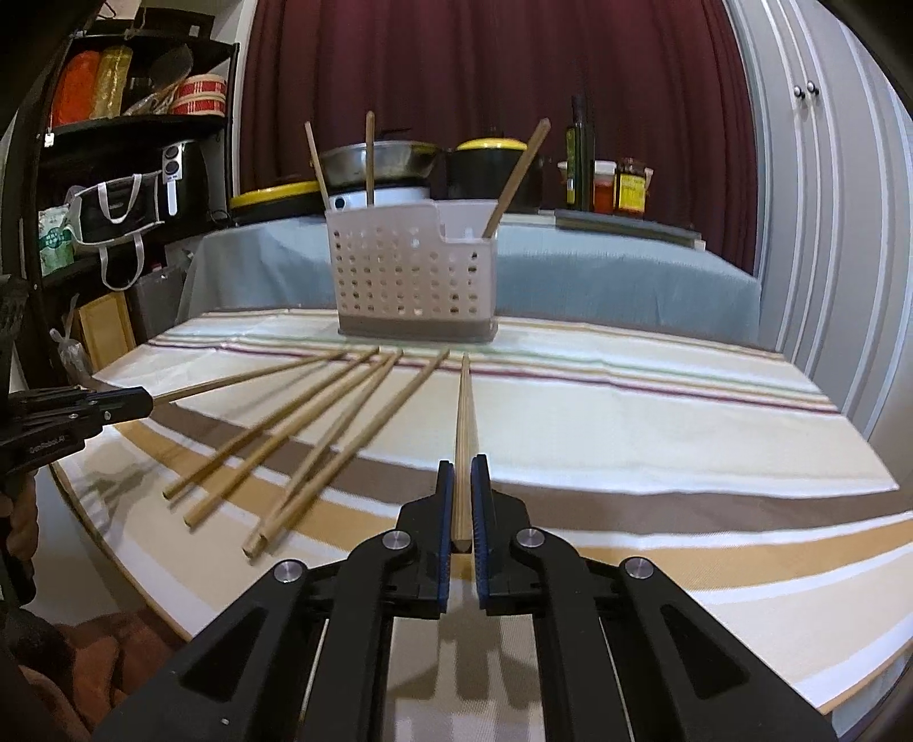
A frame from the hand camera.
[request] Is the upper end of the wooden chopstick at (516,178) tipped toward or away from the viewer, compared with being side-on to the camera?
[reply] toward
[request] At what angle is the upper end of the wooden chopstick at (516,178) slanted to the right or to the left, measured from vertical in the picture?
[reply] right by 28°
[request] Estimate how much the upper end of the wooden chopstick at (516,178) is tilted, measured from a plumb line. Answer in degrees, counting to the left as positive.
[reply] -27
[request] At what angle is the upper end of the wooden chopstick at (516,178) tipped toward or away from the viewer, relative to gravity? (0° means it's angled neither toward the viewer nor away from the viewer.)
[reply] toward by 26°
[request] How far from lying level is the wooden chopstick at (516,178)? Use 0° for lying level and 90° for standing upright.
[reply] 55°
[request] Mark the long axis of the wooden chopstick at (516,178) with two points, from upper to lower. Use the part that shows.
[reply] (548,118) and (484,239)
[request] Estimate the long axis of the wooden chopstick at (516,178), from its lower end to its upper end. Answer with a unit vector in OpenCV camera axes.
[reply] x=0.33, y=-0.54, z=-0.77
